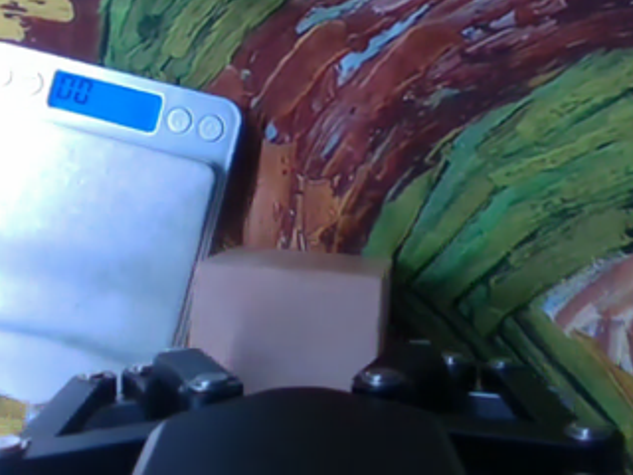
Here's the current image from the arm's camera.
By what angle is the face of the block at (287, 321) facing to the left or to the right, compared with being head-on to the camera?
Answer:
10° to the left
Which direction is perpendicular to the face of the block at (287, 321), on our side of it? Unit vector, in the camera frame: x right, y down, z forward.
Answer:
(-0.13, 0.05, -0.99)
